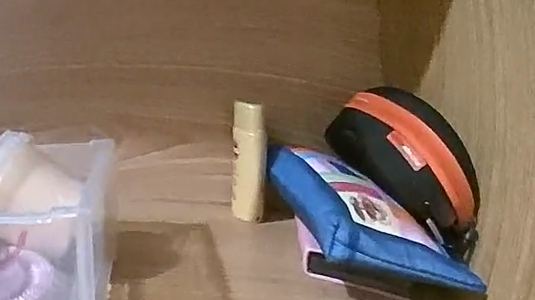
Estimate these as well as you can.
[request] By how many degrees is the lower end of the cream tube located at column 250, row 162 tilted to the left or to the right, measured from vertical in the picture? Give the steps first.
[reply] Ends: lower column 246, row 222; upper column 250, row 102
Result: 2 deg left.
